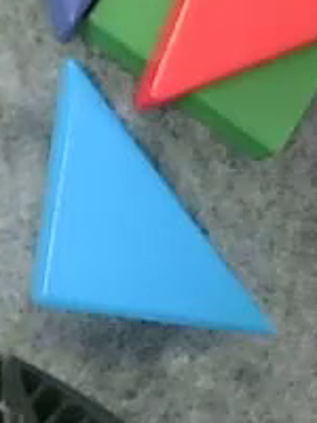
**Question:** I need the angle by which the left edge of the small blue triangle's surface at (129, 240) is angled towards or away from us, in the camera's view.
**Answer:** 10 deg towards

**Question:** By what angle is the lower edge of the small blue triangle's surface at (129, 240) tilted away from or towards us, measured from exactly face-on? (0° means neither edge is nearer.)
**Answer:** 3 deg away

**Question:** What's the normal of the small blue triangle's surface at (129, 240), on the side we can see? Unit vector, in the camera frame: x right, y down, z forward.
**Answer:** x=0.20, y=0.02, z=-0.98

